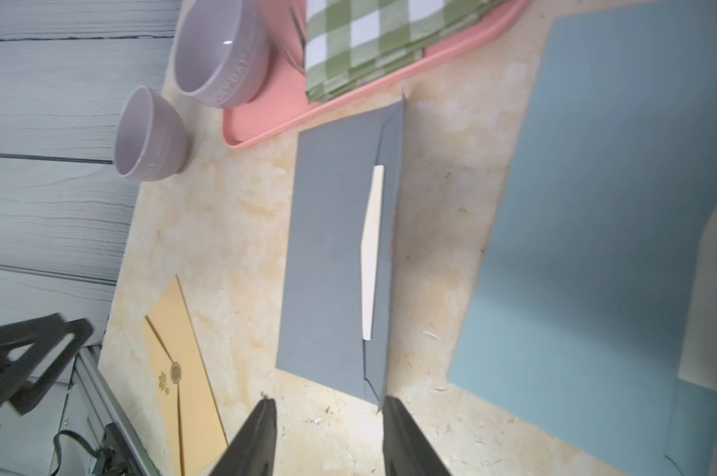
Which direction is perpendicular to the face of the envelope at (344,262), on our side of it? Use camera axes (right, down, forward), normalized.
x=-0.46, y=-0.15, z=-0.88
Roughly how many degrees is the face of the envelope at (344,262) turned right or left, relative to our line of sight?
Left by 30 degrees.
